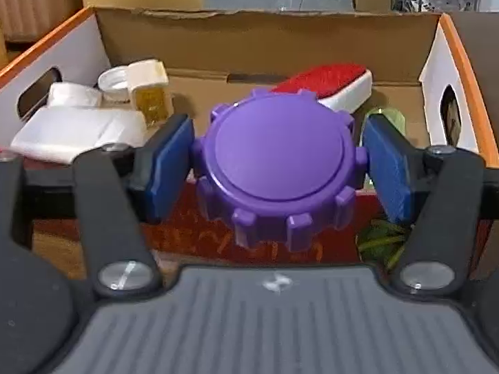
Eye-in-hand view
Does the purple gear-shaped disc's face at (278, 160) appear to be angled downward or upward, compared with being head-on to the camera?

upward

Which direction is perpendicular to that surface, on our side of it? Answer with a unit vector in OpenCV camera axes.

[-0.02, -0.46, -0.89]

